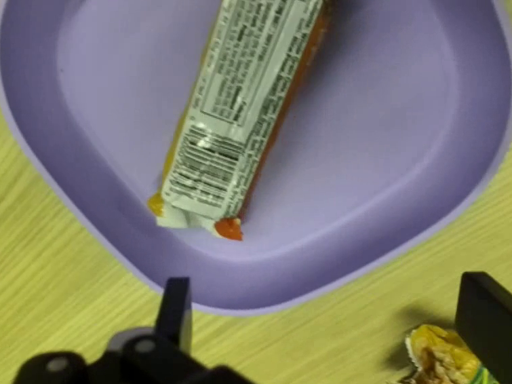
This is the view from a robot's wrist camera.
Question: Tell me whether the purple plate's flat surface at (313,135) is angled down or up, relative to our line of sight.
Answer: Down

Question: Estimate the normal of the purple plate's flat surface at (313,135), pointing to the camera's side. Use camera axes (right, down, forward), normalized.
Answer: [-0.07, 0.36, -0.93]

